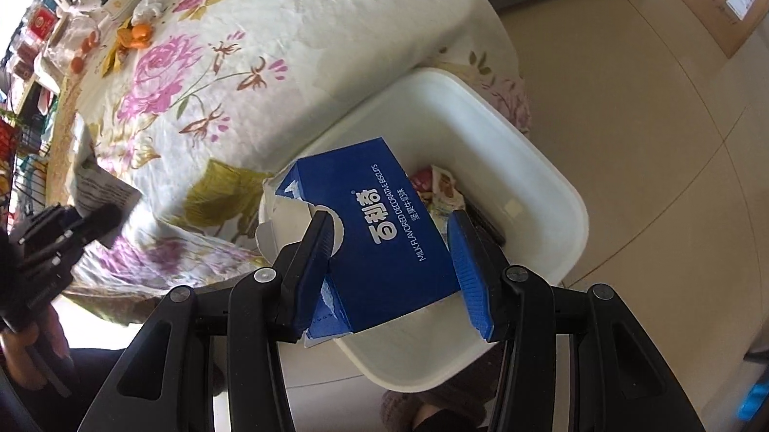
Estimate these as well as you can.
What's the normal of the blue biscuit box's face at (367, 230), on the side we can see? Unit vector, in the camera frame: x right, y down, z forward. x=-0.01, y=-0.41, z=-0.91
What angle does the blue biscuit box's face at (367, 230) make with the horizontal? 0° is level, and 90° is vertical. 19 degrees
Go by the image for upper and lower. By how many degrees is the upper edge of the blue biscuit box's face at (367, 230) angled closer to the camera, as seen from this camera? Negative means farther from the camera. -21
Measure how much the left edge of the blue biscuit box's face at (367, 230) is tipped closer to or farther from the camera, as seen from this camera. Farther from the camera by 4 degrees
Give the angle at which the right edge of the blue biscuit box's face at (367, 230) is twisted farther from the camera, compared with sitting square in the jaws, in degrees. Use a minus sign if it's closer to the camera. 0
